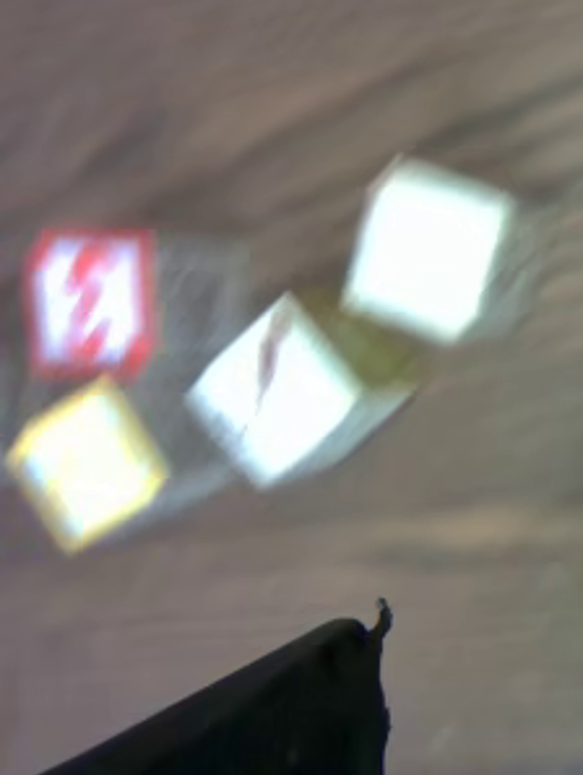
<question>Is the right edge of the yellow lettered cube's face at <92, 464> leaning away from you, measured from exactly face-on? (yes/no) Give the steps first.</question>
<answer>Normal (right, down, forward): x=-0.61, y=0.16, z=-0.78
Result: no</answer>
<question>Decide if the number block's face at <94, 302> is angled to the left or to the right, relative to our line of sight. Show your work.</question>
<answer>Normal (right, down, forward): x=-0.60, y=0.16, z=-0.79
Result: to the left</answer>
